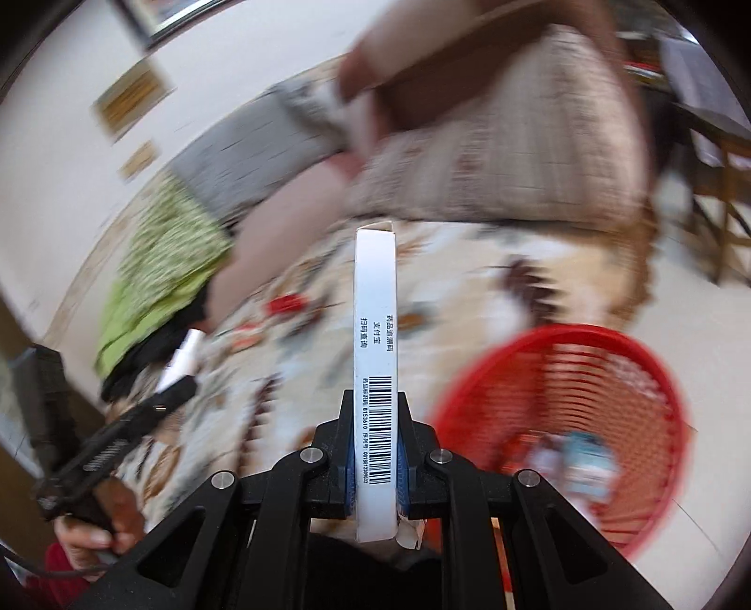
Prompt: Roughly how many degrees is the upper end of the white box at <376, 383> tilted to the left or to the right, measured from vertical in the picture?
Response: left by 1°

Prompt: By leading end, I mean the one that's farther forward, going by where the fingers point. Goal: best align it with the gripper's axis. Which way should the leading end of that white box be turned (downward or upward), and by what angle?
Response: turn it down by 66°

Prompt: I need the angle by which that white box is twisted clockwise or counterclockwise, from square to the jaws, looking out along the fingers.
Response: CCW by 1°

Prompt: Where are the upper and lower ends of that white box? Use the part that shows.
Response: <373, 223> and <377, 541>

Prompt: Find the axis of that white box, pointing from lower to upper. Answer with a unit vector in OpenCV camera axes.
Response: (-0.01, -0.97, 0.22)

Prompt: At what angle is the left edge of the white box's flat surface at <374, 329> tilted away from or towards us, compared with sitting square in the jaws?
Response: towards by 6°

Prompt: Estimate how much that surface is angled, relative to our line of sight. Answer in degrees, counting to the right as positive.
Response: 7

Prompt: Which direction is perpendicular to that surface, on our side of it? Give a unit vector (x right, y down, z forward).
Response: (0.13, -0.19, -0.97)

